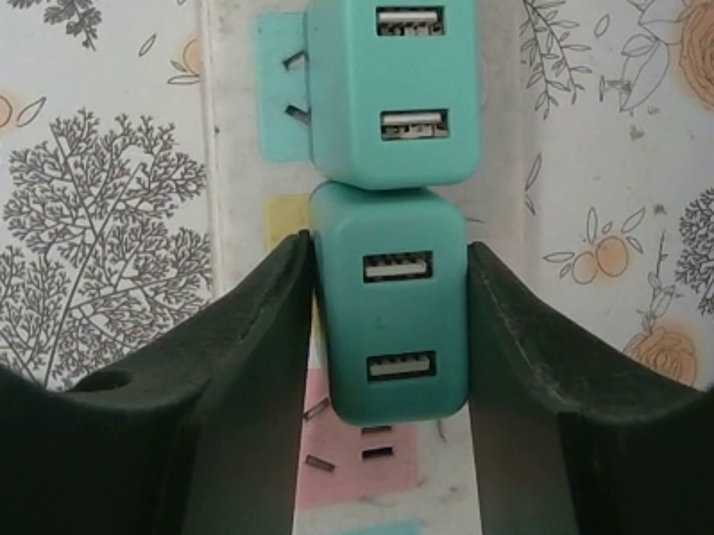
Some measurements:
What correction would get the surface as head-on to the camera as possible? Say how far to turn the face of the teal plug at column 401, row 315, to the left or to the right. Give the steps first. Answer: Normal (right, down, forward): [0.06, 0.20, -0.98]
Result: Turn it left by 7 deg.
